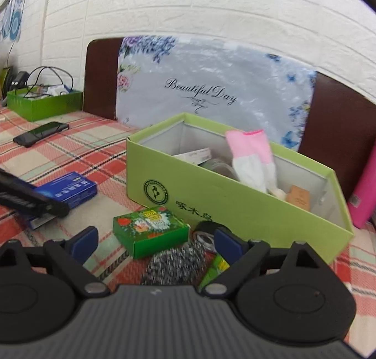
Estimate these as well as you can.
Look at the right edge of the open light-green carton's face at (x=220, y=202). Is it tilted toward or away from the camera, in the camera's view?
Toward
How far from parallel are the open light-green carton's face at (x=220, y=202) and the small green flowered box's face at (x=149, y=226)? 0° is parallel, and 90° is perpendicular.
80°
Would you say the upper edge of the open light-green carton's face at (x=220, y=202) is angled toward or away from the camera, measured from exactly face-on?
Toward
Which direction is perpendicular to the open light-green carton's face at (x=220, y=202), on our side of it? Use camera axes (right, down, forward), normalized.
[-0.43, 0.46, -0.78]
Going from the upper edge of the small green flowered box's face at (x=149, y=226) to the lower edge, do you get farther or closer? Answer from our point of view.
Closer
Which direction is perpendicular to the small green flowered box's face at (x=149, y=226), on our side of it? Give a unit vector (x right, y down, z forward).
[0.03, -0.94, -0.35]
